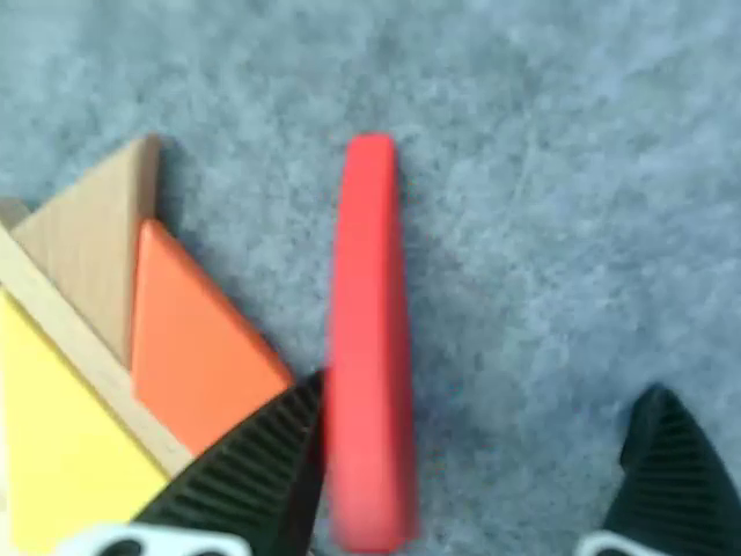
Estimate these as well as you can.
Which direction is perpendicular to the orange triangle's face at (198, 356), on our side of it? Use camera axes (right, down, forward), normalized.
x=-0.08, y=0.34, z=-0.94
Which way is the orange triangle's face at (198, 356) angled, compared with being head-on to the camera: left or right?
left
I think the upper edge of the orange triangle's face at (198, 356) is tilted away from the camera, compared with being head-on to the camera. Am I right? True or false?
false
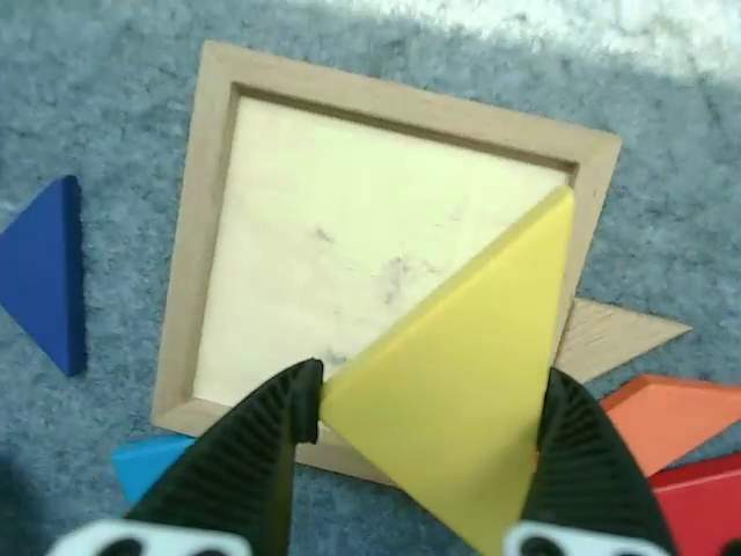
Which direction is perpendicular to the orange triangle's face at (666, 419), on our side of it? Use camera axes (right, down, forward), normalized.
x=-0.05, y=0.20, z=-0.98
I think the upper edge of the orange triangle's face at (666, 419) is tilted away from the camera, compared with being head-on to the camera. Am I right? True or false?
false
